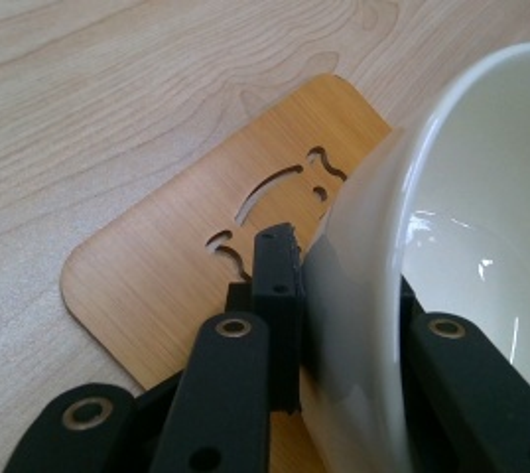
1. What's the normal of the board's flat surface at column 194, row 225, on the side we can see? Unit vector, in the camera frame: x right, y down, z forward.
x=0.38, y=-0.35, z=-0.86
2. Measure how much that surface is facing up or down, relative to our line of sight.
up by 23 degrees
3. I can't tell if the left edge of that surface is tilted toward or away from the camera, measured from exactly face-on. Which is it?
toward the camera
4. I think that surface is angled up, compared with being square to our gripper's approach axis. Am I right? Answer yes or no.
yes
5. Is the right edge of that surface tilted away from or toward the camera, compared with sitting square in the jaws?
away from the camera
